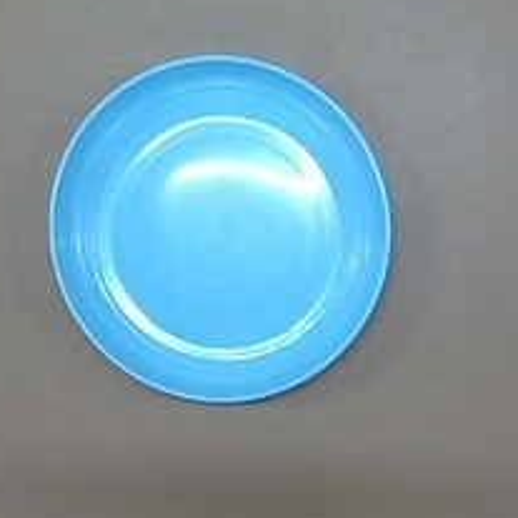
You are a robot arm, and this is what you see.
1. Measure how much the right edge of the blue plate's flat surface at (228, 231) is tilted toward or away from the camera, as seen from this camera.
Toward the camera by 4 degrees
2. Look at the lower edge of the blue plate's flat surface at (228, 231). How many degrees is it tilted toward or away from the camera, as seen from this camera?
Toward the camera by 2 degrees
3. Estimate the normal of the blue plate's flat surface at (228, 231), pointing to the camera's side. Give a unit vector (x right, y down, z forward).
x=-0.04, y=0.00, z=-1.00
